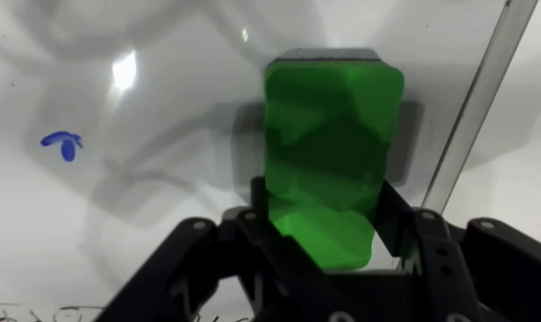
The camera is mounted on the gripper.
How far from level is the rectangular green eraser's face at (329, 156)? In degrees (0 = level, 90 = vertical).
3 degrees

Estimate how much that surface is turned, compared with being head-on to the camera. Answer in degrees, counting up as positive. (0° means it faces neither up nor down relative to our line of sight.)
-22

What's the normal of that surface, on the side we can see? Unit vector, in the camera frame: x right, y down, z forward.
x=0.03, y=0.38, z=-0.92

